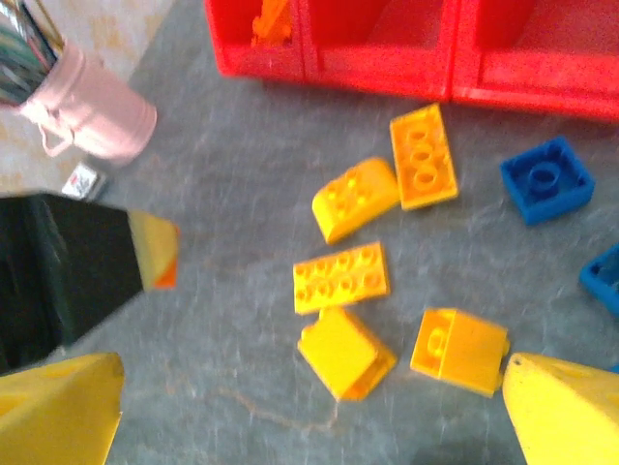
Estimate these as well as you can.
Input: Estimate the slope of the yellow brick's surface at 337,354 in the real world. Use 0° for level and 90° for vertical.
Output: 1 deg
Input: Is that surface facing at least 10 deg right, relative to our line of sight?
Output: no
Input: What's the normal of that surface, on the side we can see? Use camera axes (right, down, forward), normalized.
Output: (-0.51, -0.35, -0.78)
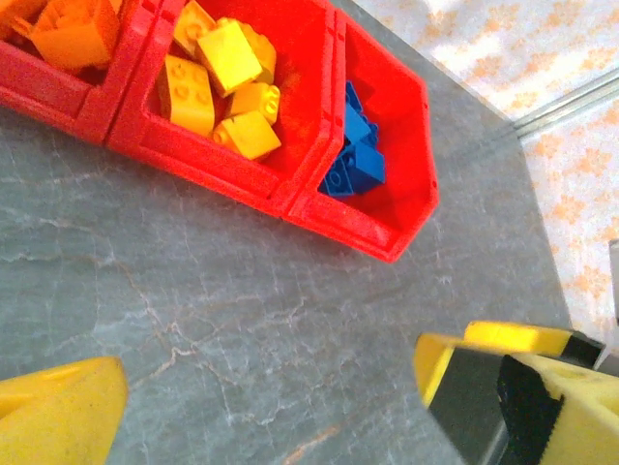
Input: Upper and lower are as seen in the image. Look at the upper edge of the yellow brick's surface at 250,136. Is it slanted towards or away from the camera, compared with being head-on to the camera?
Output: away from the camera
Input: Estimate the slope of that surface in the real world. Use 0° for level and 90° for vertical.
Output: 1 deg
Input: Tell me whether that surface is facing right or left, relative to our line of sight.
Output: right
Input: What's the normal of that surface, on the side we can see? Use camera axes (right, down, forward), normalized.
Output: (0.60, -0.30, -0.74)
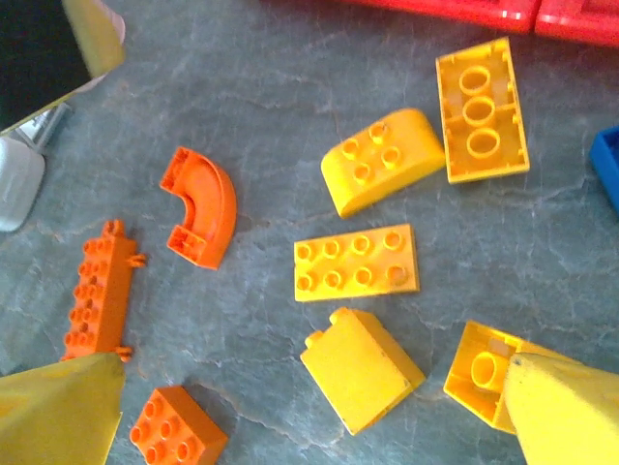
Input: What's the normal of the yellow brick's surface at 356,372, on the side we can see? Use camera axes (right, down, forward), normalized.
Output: (-0.46, -0.24, -0.86)
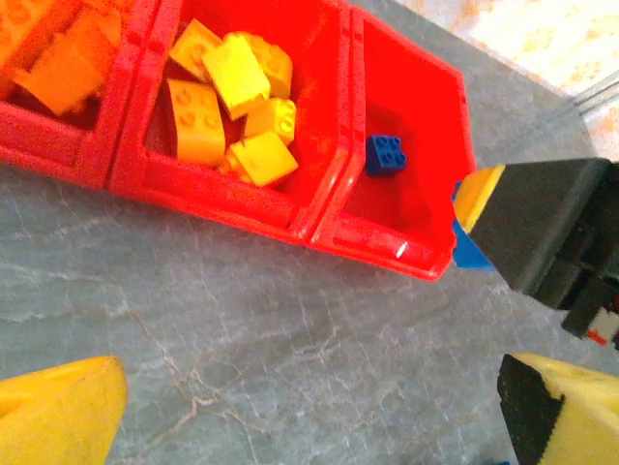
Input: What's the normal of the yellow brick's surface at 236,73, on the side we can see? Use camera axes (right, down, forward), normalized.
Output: (0.19, 0.12, -0.97)
